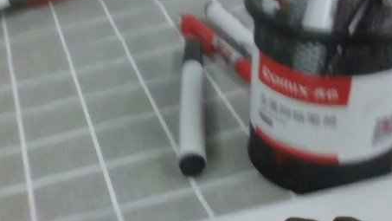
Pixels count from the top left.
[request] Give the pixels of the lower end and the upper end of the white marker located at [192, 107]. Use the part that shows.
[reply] [192, 175] and [191, 38]
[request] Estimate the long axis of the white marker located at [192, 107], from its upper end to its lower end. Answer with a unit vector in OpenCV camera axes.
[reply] x=0.01, y=0.60, z=-0.80
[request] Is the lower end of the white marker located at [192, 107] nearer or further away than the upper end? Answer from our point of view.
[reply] nearer
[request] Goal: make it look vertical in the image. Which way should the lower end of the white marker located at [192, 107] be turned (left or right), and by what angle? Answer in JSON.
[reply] {"turn": "none", "degrees": 0}
